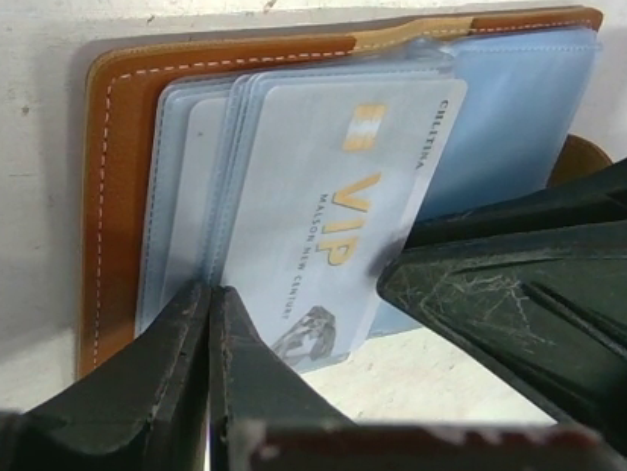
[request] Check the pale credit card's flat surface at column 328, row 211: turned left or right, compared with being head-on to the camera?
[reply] right
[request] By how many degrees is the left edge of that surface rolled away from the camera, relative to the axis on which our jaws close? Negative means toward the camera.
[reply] -27
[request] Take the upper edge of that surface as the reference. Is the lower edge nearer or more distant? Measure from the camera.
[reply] more distant
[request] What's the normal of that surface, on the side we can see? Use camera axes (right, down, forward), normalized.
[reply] (0.53, 0.57, -0.63)
